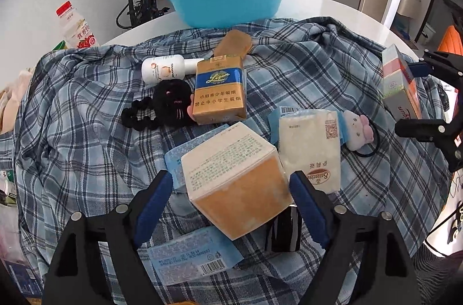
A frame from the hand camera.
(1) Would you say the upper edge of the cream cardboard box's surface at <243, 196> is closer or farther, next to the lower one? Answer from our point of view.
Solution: Closer.
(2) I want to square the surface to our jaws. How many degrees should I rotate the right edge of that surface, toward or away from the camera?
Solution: Turn it 13° toward the camera.
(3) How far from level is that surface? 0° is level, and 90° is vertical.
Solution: 47°.
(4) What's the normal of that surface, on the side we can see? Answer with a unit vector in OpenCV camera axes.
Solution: [0.24, 0.35, -0.90]
